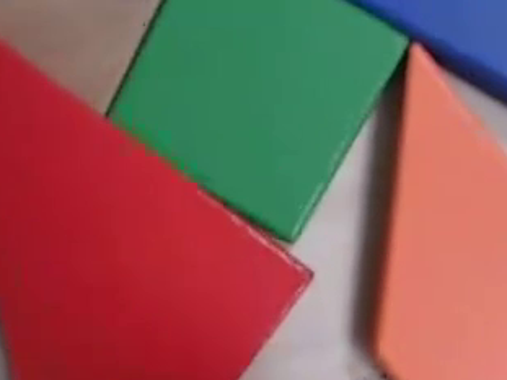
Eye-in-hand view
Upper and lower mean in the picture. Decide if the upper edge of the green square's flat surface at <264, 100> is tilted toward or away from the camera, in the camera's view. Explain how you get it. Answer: Normal (right, down, forward): x=-0.14, y=-0.14, z=-0.98
Result: away
